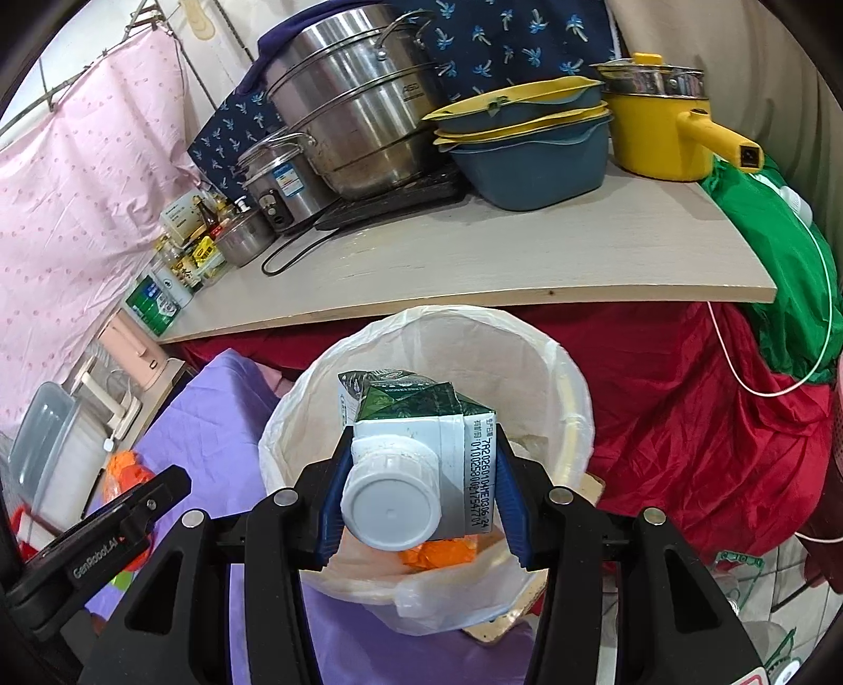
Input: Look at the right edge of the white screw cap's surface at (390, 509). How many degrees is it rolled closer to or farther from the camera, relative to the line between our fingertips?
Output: Farther from the camera by 2°
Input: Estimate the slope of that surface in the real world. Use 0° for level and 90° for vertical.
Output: 53°
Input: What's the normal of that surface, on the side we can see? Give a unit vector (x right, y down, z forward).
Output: (0.03, 0.03, -1.00)
